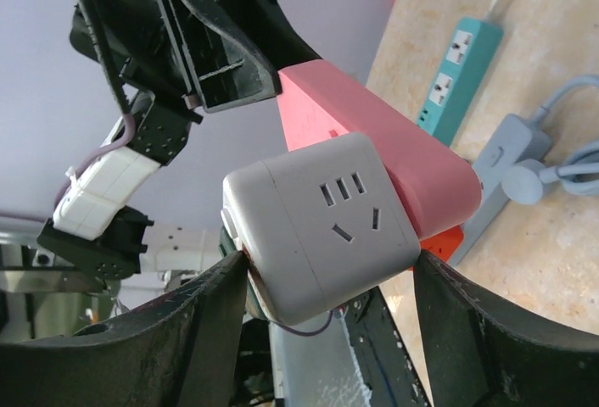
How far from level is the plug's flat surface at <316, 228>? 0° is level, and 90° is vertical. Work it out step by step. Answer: Normal (right, down, forward): [0.09, -0.26, -0.96]
Up: [-0.95, -0.16, -0.26]
Result: 78°
